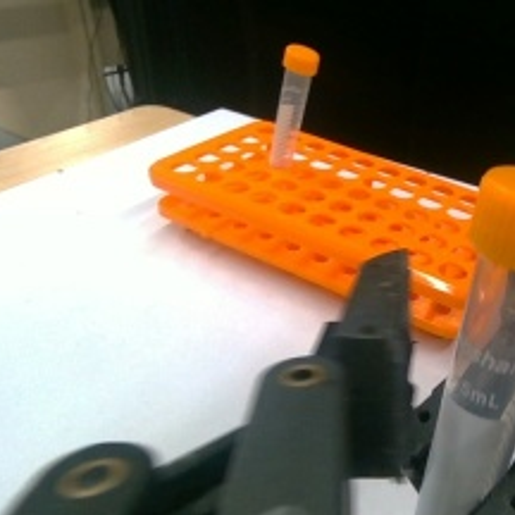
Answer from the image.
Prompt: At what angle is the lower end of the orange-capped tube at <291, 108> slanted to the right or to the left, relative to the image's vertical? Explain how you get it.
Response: Ends: lower <277, 166>; upper <305, 47>
Result: 13° left

